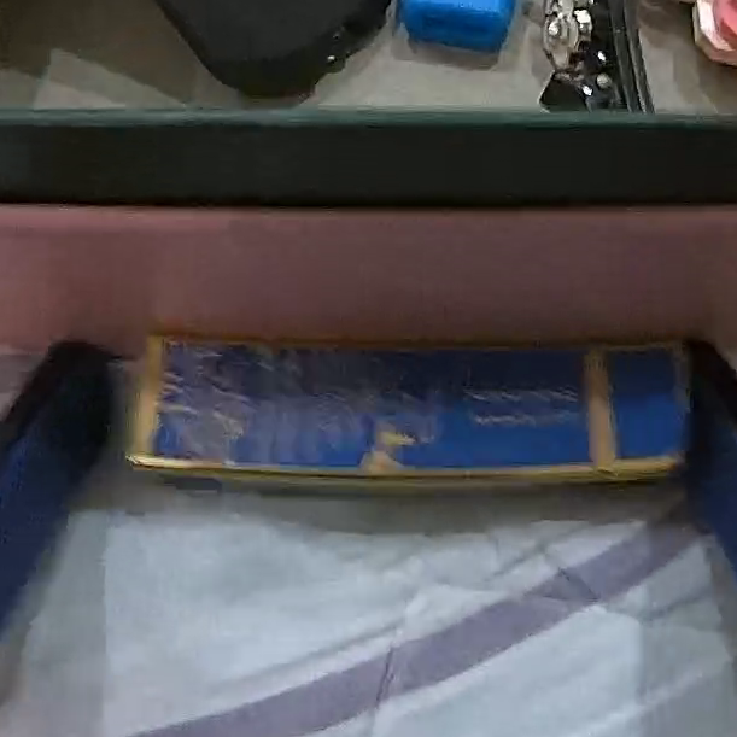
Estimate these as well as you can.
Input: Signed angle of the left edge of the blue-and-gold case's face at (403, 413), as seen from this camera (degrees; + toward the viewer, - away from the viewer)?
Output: 3
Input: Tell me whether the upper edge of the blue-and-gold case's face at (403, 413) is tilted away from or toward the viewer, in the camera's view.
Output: Away.
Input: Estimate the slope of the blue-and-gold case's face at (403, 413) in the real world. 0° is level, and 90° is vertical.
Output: 2 degrees.
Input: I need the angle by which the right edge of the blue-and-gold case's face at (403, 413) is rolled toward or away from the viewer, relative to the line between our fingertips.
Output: 0 degrees.
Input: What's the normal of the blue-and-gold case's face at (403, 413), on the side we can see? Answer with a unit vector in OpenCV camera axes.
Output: x=0.01, y=-0.26, z=-0.96
